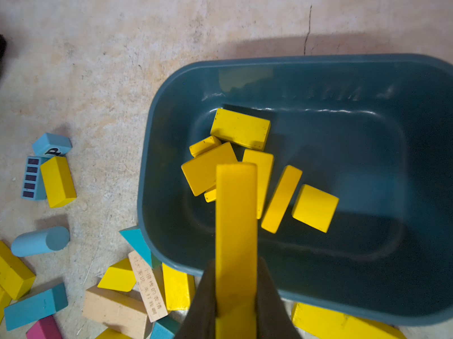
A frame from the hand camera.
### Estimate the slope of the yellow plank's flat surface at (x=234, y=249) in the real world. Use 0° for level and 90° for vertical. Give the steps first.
Normal (right, down, forward): (0.09, -0.08, -0.99)
Up: (-0.28, -0.08, -0.96)
Result: 21 degrees.

